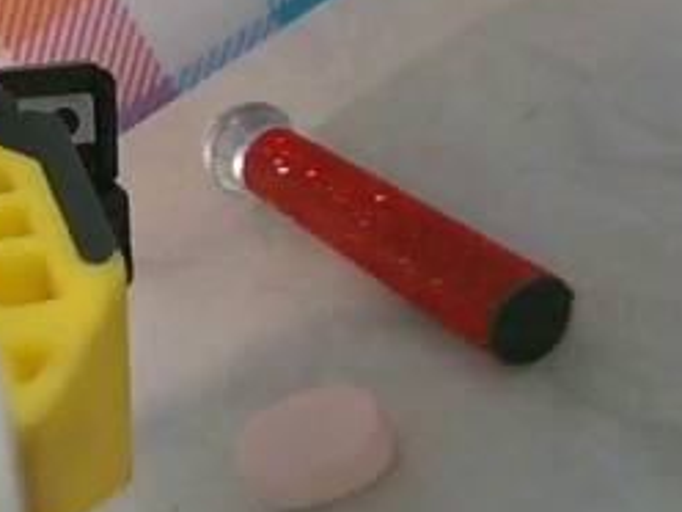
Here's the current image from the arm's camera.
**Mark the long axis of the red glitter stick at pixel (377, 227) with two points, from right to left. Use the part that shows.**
(558, 344) and (214, 122)

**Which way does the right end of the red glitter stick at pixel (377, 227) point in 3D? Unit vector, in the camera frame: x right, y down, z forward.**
x=0.55, y=0.41, z=-0.73

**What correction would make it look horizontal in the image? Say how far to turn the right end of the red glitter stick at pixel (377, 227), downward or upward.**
turn it up by 33°

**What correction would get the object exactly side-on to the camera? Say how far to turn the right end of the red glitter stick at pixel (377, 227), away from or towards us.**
turn it away from us by 48°

